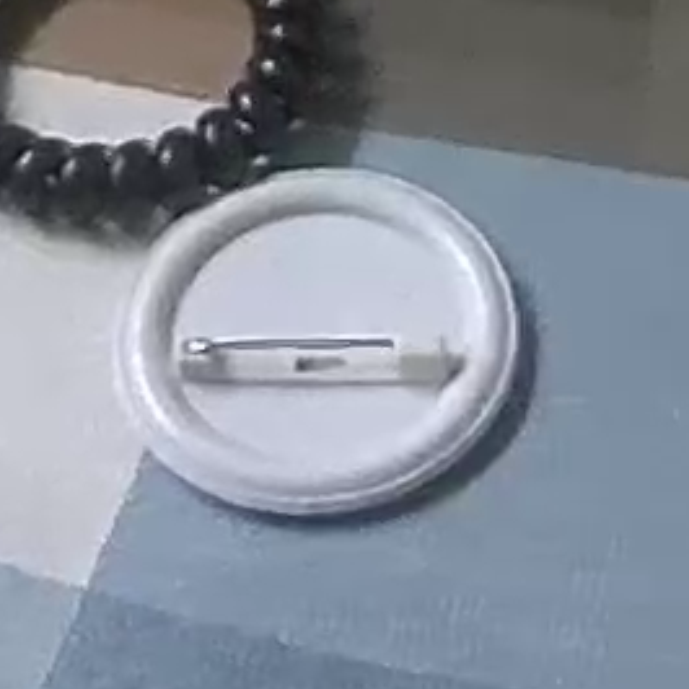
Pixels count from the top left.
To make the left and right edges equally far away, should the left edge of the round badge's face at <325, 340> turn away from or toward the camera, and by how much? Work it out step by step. Normal (right, down, forward): x=-0.07, y=-0.51, z=-0.86
Result: Turn it toward the camera by 5°
